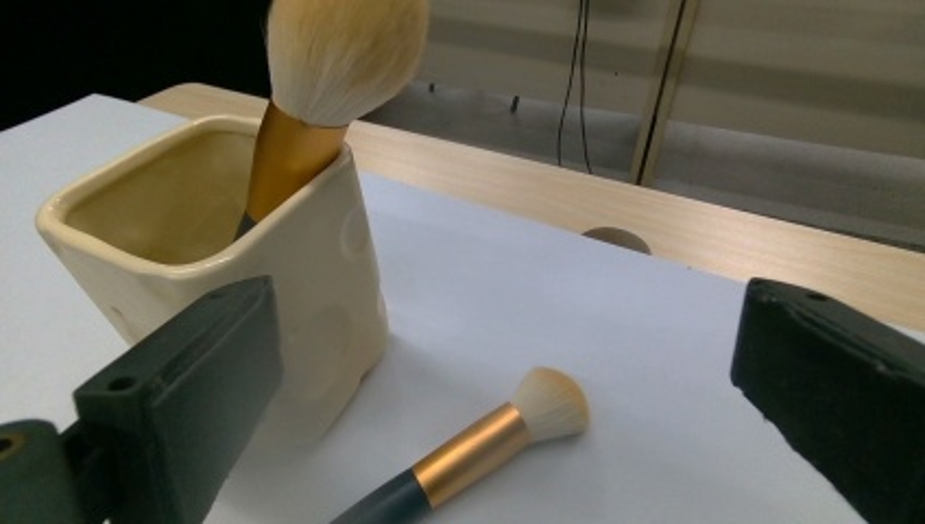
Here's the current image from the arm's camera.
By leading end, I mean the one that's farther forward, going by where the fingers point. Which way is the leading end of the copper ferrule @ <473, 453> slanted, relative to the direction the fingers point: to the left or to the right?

to the right

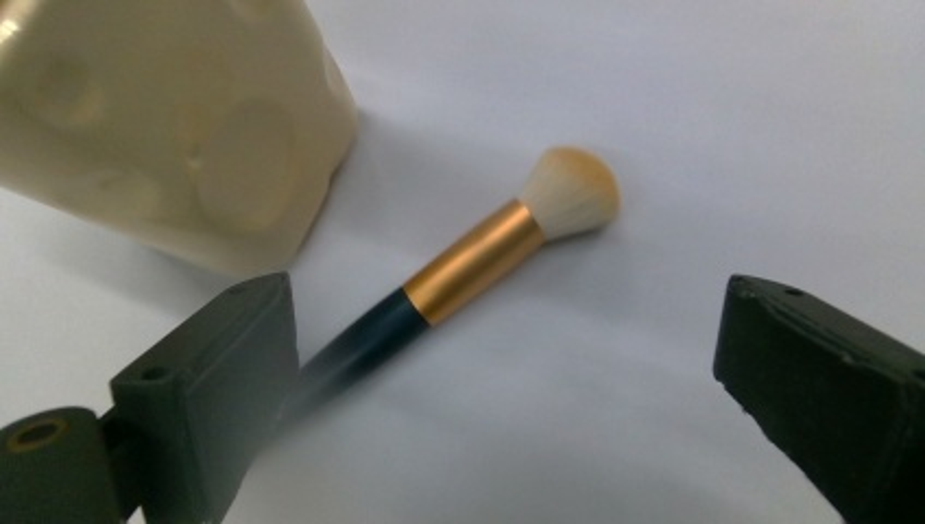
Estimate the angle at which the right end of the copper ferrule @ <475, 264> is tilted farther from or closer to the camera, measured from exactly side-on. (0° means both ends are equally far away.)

1 degree closer to the camera

